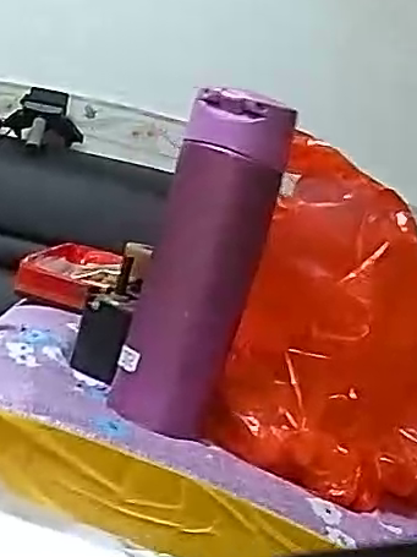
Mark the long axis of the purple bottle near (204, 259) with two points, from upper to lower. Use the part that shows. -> (257, 94) and (142, 425)
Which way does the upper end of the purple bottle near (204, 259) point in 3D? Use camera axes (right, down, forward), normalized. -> [0.36, -0.93, 0.00]
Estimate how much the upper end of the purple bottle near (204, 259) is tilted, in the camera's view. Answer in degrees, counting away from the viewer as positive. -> 1
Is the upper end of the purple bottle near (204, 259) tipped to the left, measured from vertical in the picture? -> No
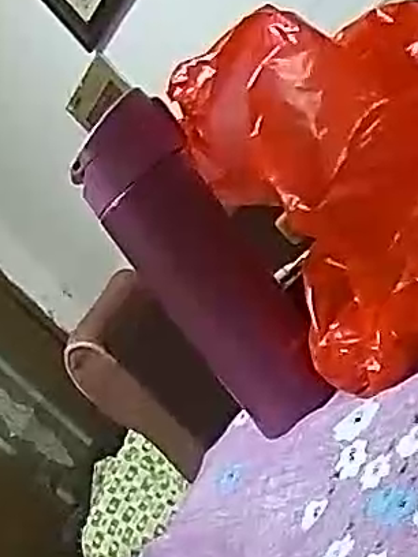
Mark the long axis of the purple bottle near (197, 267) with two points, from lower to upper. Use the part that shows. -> (304, 418) and (98, 114)
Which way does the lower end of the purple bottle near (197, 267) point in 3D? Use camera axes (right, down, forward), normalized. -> [0.60, 0.80, 0.01]
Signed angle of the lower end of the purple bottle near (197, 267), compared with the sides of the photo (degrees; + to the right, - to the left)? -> 34
